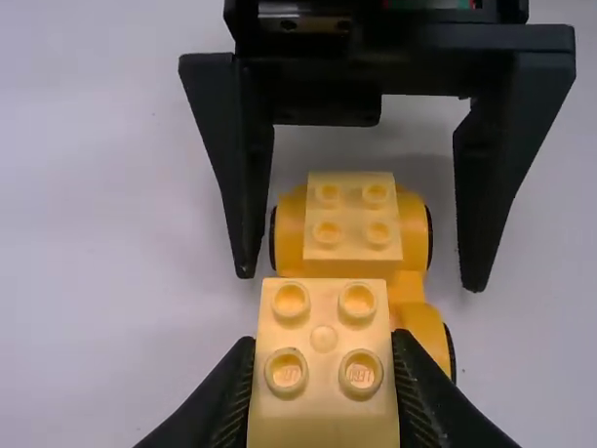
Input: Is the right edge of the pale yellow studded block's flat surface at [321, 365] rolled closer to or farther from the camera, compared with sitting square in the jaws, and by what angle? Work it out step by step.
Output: Normal (right, down, forward): (-0.10, -0.61, -0.79)
Line between the fingertips: (1.00, -0.01, -0.06)
Result: 3° closer to the camera
